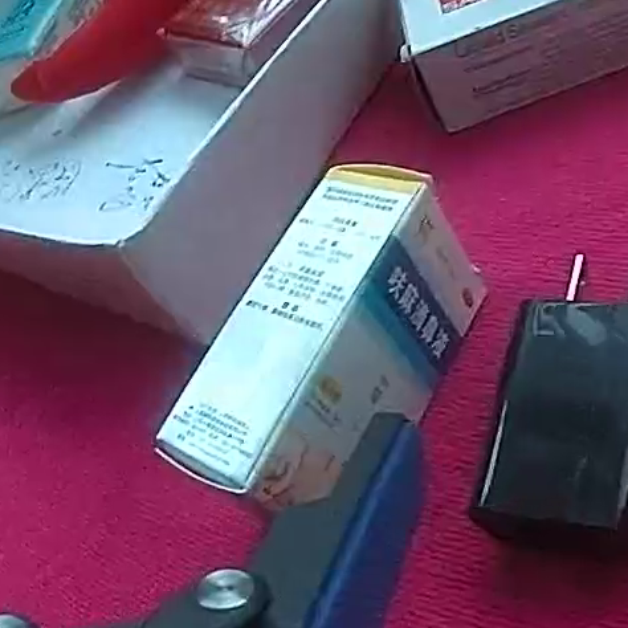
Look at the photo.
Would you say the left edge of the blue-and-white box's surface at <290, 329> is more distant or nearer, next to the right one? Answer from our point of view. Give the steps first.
Normal (right, down, forward): (-0.46, -0.54, -0.71)
Result: more distant
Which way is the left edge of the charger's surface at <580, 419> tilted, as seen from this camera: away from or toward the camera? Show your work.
Normal (right, down, forward): (-0.47, -0.49, -0.73)
Result: away from the camera
